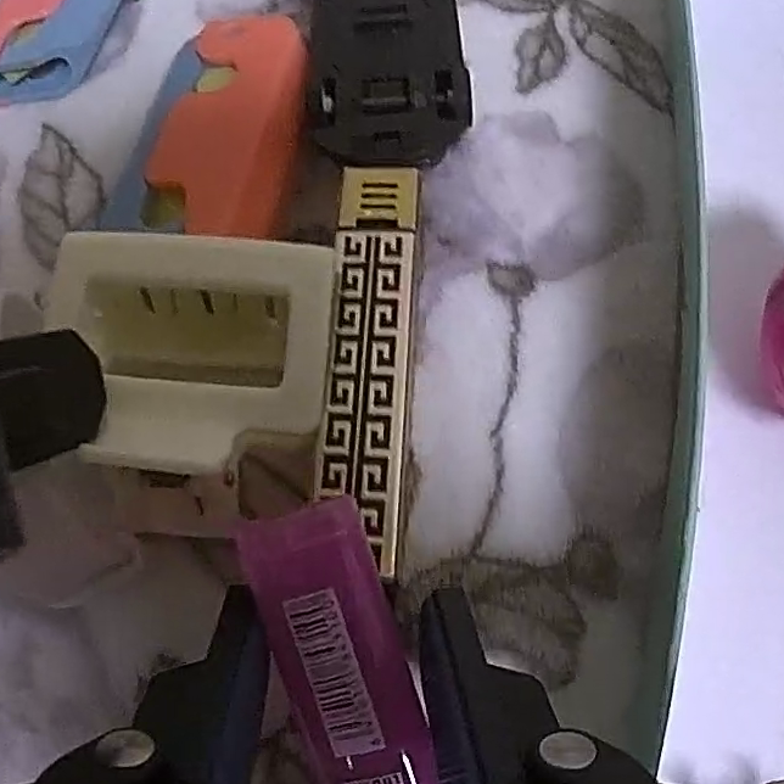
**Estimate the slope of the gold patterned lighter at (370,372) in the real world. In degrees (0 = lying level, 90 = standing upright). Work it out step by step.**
Ends: upper (371,166); lower (366,578)
Axis, lower to upper (right, down, forward): (0.00, -0.94, 0.34)
Up: (-0.10, -0.36, -0.93)
Result: 1 degree

